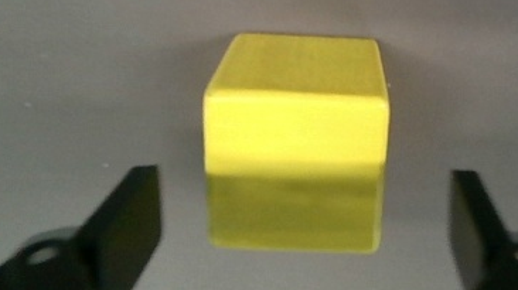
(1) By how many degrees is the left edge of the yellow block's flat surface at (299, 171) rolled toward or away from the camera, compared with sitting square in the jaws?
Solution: Away from the camera by 1 degree.
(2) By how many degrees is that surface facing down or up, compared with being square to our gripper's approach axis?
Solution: Down by 6 degrees.
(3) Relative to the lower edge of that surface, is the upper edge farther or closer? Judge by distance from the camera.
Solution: Closer.
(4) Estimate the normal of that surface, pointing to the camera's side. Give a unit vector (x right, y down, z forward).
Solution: [-0.14, 0.48, -0.87]
